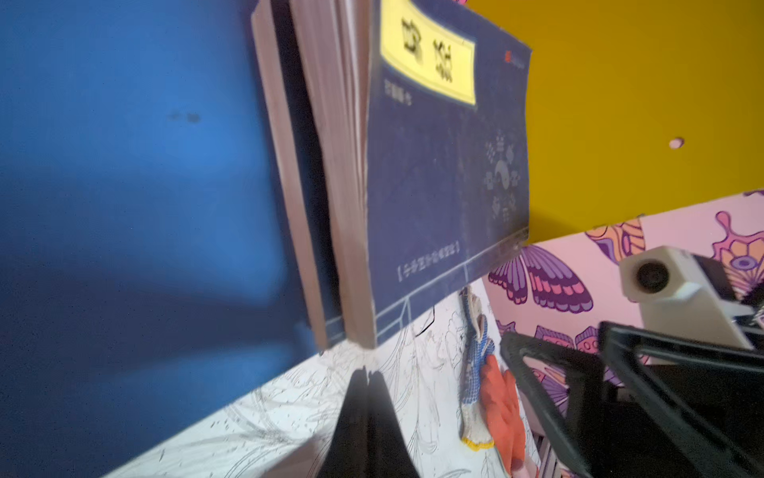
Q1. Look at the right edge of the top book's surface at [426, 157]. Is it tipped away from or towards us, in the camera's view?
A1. away from us

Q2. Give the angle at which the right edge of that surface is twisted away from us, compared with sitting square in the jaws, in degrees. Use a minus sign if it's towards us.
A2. 45

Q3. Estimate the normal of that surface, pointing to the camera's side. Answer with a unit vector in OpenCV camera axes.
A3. [0.75, -0.02, -0.66]

